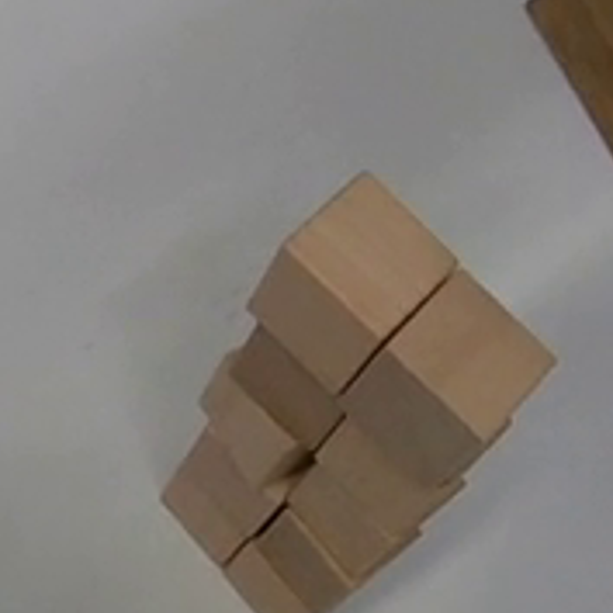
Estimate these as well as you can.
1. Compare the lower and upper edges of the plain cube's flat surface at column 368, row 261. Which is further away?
the upper edge
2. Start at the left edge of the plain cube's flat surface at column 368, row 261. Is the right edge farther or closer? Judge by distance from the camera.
farther
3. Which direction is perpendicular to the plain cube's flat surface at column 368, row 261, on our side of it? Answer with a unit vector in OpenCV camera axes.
[0.29, -0.44, -0.85]
